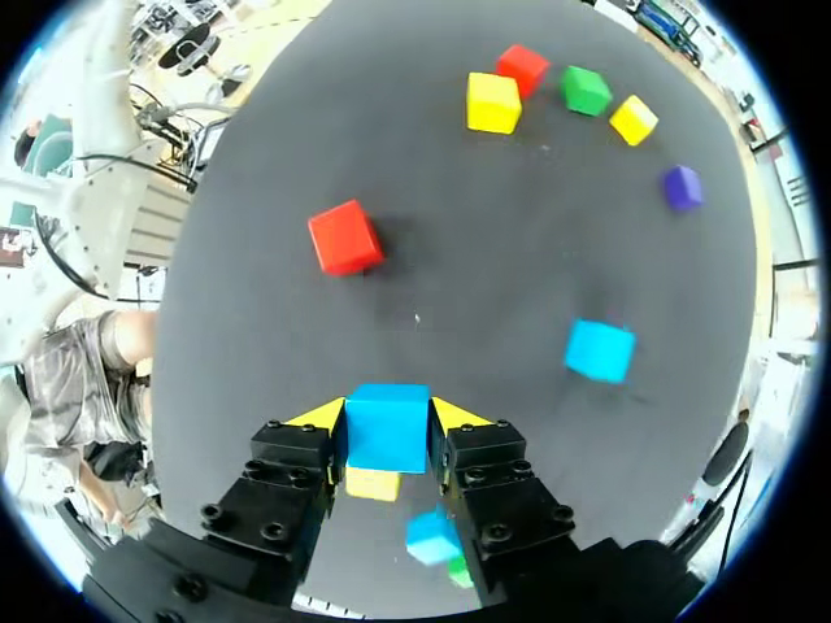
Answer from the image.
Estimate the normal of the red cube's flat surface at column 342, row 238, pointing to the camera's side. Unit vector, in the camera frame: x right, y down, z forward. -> [-0.04, 0.05, -1.00]
